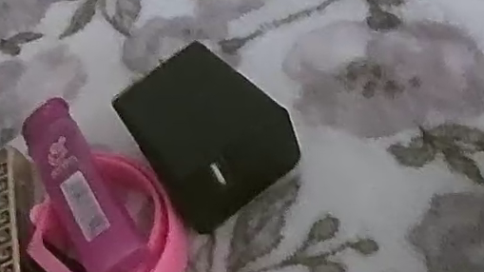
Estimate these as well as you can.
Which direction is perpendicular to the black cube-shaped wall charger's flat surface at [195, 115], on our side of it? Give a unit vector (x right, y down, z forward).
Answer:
[-0.28, -0.61, -0.74]
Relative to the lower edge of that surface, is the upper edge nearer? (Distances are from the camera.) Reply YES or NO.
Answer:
NO
